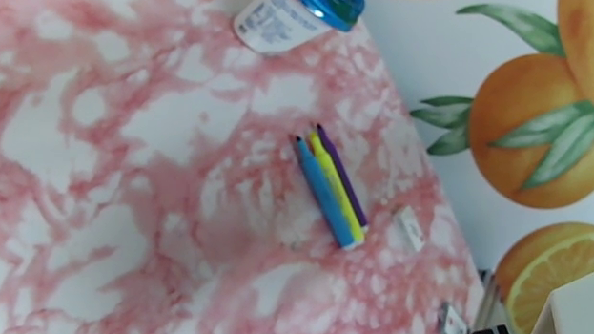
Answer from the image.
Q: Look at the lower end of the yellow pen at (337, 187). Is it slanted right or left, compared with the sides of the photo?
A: Right
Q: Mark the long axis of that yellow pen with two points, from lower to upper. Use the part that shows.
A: (363, 242) and (311, 132)
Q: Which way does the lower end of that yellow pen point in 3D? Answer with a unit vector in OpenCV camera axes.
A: (0.43, 0.90, -0.06)
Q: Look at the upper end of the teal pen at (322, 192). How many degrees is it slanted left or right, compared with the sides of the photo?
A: Left by 25 deg
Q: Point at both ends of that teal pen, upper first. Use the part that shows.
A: (296, 137) and (349, 248)
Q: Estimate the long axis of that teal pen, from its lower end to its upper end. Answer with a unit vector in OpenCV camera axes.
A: (-0.43, -0.90, 0.02)
